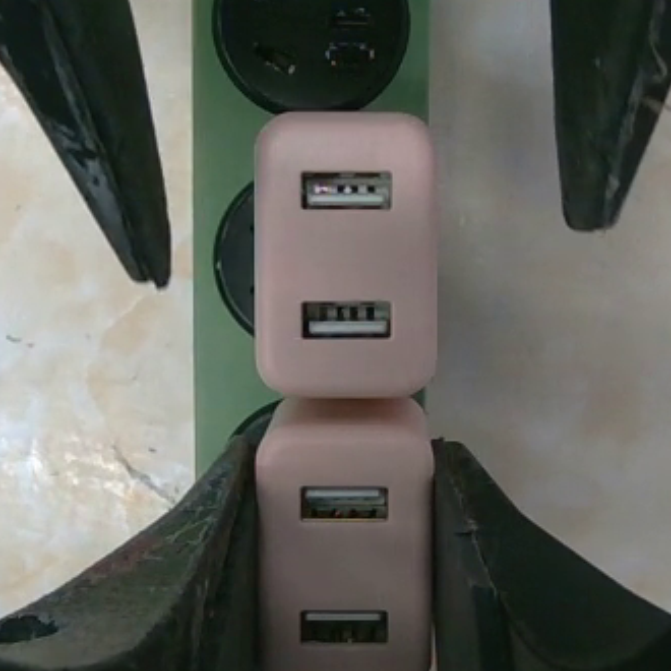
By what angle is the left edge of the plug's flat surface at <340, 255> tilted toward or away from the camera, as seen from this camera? away from the camera by 1°
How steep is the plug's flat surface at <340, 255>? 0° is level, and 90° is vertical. 2°
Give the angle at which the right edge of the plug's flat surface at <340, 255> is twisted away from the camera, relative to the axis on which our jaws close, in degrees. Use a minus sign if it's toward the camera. 2
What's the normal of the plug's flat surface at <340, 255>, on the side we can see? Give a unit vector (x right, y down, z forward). (-0.01, 0.06, -1.00)
